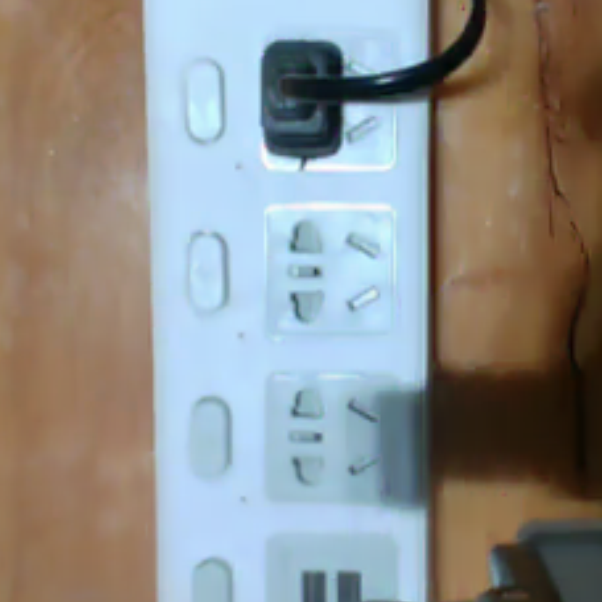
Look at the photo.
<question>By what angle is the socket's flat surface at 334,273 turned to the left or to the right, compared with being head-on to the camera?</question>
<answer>3 degrees left.</answer>
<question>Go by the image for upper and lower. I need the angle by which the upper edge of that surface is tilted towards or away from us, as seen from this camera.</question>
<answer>7 degrees towards.</answer>
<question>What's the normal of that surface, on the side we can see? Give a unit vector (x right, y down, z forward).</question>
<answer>(-0.08, 0.14, -0.99)</answer>
